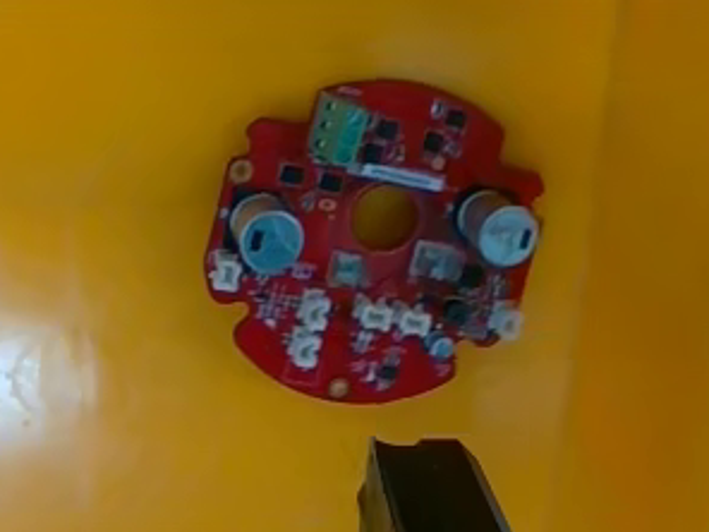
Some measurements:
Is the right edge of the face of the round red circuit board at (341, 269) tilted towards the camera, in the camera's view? no
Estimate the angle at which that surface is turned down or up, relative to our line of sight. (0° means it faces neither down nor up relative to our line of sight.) down by 24 deg
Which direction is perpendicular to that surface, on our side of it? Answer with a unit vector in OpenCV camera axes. (0.30, 0.39, -0.87)
